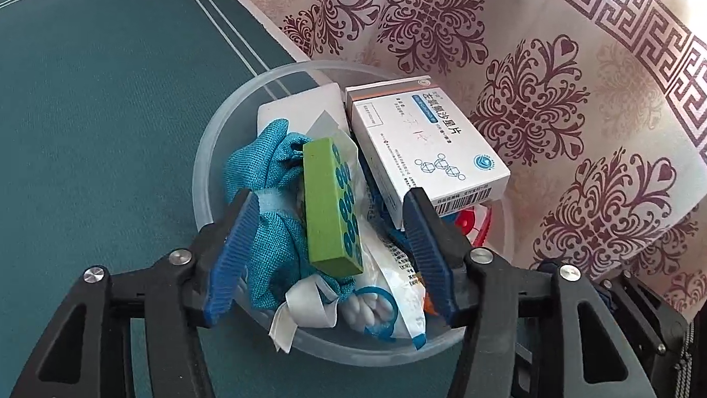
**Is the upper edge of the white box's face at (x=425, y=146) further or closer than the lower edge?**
Further.

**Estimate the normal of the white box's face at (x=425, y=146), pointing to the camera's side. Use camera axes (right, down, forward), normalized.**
(0.01, -0.60, -0.80)

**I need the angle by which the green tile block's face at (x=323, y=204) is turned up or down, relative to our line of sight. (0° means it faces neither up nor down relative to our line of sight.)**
27 degrees up.

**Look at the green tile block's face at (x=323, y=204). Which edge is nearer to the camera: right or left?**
Right.

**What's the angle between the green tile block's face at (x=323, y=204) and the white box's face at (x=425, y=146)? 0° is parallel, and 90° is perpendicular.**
20 degrees.

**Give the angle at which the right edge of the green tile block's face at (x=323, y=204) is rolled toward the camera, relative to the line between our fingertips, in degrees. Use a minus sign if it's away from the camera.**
20

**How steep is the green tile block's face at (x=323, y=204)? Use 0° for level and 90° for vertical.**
36 degrees.

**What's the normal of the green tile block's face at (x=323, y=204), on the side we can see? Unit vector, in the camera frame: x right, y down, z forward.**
(-0.29, -0.44, -0.85)

